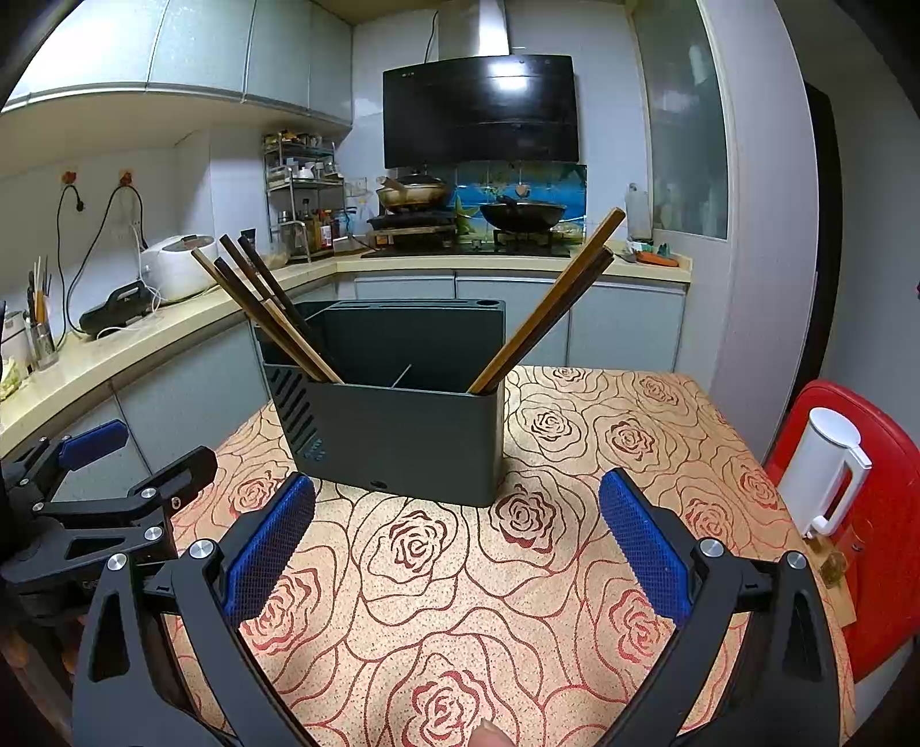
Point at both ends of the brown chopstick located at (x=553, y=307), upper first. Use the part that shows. (x=631, y=218) and (x=472, y=396)
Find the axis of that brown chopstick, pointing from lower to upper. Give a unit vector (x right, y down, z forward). [0.47, -0.58, -0.66]
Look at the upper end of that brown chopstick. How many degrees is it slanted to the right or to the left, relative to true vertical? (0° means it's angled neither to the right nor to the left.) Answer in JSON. {"direction": "right", "degrees": 36}
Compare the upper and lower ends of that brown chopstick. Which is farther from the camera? lower
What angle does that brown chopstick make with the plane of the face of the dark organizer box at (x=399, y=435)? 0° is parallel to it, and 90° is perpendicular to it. 12 degrees
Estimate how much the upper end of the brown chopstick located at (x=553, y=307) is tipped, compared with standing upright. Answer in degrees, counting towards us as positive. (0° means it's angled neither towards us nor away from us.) 17
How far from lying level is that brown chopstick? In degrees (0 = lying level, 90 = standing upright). 52 degrees
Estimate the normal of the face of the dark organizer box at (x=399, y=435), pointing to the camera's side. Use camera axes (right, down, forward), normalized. [-0.23, 0.44, -0.87]
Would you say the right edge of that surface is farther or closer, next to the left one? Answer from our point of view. closer
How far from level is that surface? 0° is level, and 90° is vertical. 88 degrees
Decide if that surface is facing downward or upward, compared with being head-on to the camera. down
